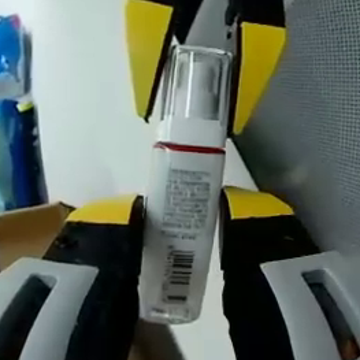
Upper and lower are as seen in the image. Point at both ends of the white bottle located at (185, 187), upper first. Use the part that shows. (199, 47) and (166, 323)
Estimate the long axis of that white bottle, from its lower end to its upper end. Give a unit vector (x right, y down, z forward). x=0.11, y=-0.99, z=-0.08
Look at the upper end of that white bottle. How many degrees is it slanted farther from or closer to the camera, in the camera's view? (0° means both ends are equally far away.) closer by 8 degrees
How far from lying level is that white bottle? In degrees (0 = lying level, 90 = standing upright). 21 degrees
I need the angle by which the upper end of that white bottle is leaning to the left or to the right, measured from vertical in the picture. right by 7 degrees
